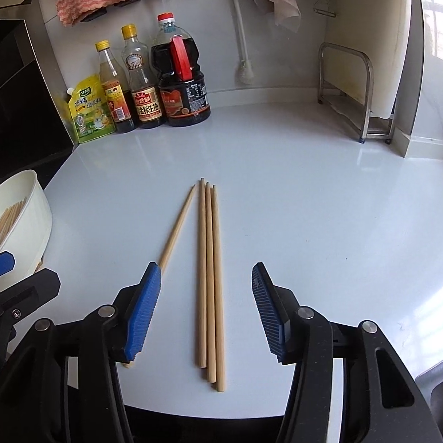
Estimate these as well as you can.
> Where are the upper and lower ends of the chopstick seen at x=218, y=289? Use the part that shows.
x=213, y=185 and x=220, y=391
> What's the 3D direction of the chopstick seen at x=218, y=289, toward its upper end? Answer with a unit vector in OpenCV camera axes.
(-0.05, -0.74, 0.67)
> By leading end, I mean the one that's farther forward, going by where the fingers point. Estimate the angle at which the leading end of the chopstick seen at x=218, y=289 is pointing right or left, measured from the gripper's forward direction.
0°.
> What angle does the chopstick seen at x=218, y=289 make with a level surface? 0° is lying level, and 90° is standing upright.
0°.
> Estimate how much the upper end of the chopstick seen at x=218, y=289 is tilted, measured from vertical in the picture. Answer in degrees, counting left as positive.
2
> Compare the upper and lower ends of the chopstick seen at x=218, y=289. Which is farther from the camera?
The upper end.
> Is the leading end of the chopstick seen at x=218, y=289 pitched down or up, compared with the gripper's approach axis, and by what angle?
Up by 32°.
